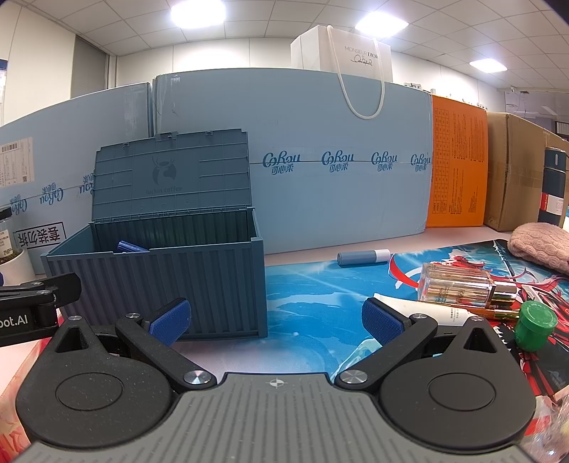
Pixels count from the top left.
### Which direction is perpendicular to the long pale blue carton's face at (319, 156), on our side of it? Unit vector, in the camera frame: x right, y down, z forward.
(0.26, 0.30, -0.92)

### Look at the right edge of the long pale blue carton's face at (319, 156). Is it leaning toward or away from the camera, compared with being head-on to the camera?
Away

